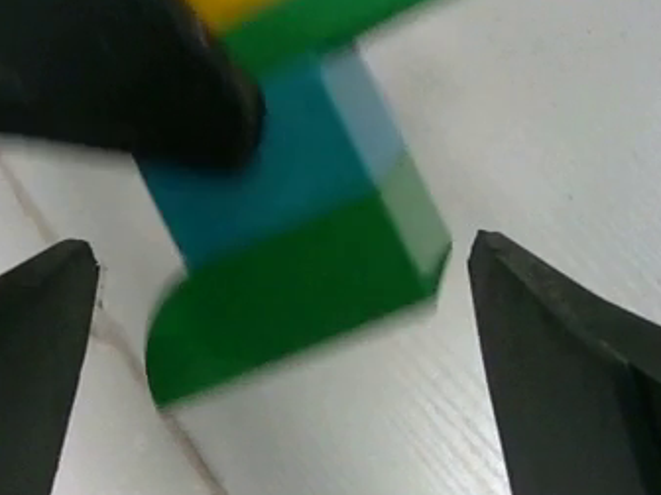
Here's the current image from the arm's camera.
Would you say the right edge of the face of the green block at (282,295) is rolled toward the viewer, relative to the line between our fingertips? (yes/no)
Yes
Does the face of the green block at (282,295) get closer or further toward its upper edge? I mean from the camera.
Closer
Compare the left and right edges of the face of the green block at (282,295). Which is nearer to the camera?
Right
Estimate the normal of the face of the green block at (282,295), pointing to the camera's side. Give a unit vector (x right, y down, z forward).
x=-0.26, y=0.27, z=-0.93
